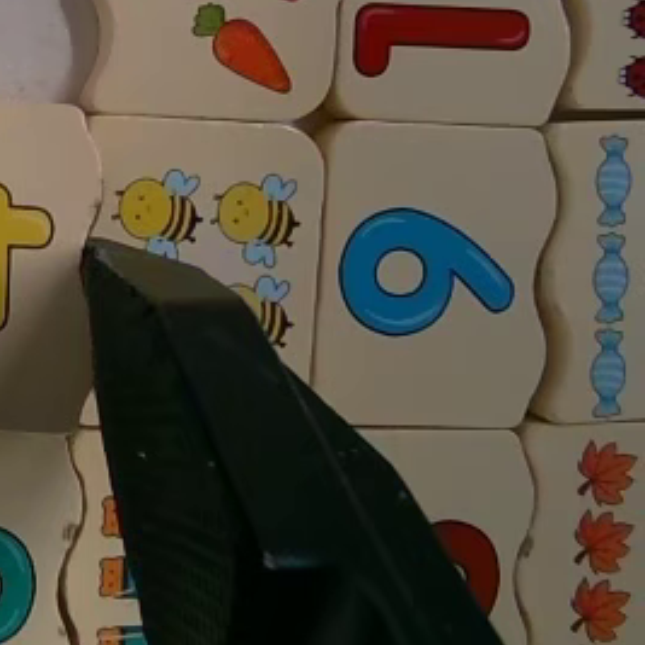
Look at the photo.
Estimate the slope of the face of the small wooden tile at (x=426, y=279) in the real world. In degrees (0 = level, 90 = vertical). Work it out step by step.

Normal (right, down, forward): (0.46, 0.18, -0.87)
Up: (0.45, 0.17, -0.88)
Result: 1°

